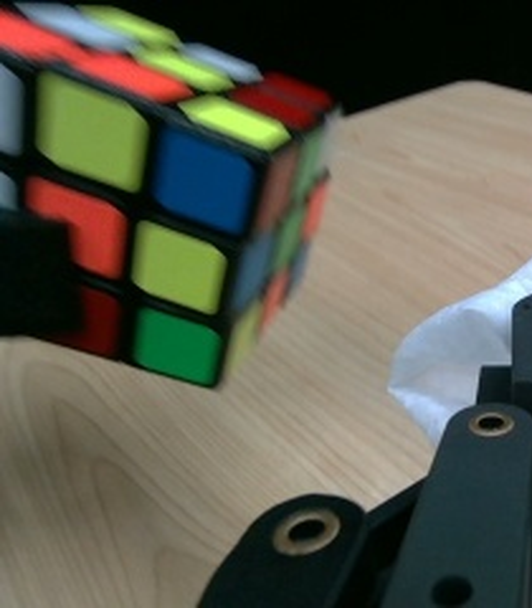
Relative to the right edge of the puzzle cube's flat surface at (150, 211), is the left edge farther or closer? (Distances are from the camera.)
farther
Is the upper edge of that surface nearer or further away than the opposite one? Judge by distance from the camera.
nearer
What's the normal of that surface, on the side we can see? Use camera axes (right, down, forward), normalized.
x=-0.33, y=0.46, z=-0.82
